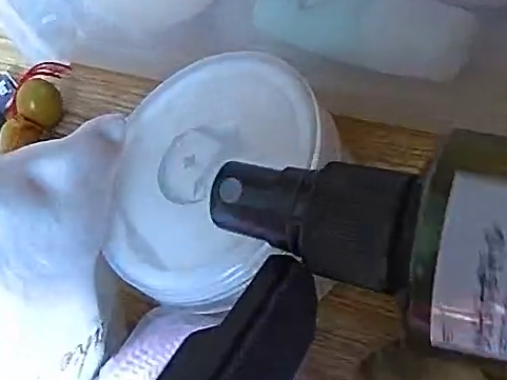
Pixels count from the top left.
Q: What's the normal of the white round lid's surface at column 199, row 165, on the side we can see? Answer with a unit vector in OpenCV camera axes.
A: (-0.51, -0.42, -0.75)
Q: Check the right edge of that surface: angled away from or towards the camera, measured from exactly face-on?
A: towards the camera
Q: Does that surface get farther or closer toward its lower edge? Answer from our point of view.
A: closer
